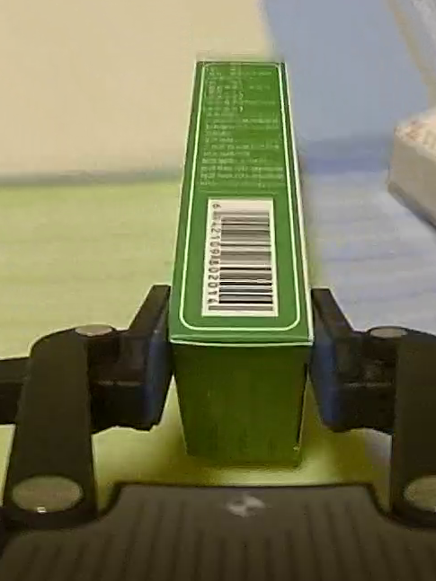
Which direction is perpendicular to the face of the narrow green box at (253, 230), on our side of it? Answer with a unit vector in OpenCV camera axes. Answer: (-0.07, -0.61, -0.79)
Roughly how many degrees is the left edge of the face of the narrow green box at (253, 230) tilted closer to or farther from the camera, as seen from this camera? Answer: farther by 3°
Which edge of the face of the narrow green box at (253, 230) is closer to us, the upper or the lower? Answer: lower
